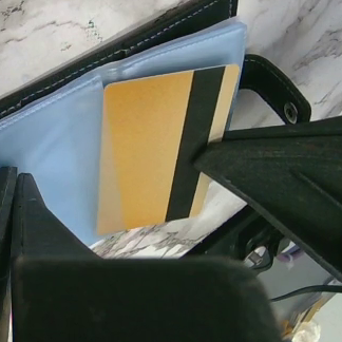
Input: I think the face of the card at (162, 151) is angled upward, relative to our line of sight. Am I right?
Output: nope
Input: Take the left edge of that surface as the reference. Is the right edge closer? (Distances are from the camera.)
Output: nope
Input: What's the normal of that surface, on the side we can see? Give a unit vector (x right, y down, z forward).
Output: (0.42, 0.66, -0.63)
